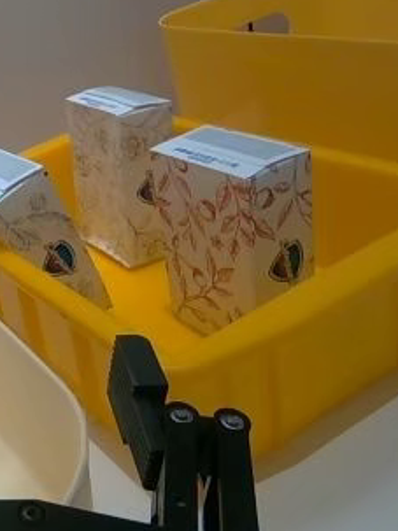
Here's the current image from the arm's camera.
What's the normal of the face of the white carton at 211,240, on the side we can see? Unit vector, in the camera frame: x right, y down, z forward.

x=-0.73, y=0.40, z=-0.56

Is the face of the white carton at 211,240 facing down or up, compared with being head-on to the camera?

down

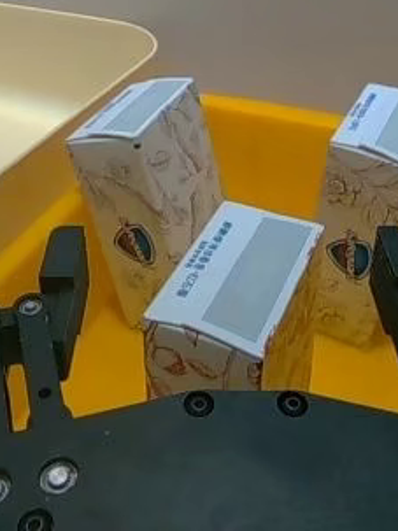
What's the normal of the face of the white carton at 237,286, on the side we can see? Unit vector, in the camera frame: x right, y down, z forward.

x=-0.01, y=-0.77, z=-0.64

